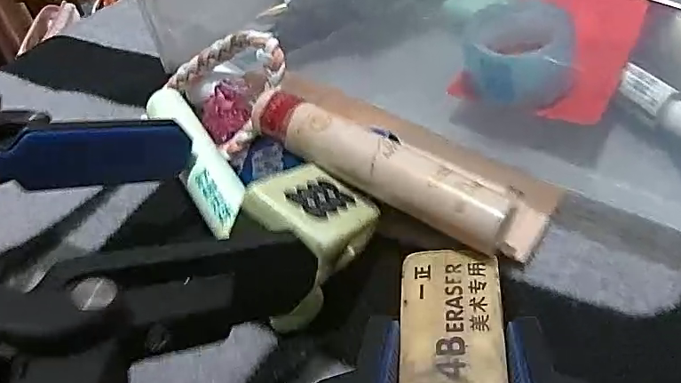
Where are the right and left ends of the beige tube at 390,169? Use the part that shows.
520,235 and 259,103
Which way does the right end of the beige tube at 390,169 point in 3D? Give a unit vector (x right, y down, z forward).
(0.77, 0.42, -0.47)
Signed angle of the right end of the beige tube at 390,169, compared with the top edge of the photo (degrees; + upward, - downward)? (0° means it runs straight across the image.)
-27
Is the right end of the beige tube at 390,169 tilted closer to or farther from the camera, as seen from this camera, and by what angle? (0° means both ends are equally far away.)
closer by 27 degrees
